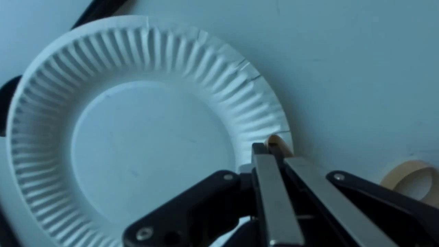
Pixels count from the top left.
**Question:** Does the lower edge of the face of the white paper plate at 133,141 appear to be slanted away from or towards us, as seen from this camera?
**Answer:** Away.

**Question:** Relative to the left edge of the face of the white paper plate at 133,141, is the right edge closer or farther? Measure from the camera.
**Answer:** Closer.

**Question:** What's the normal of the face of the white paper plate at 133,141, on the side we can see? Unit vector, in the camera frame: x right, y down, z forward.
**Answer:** [-0.08, 0.32, -0.95]

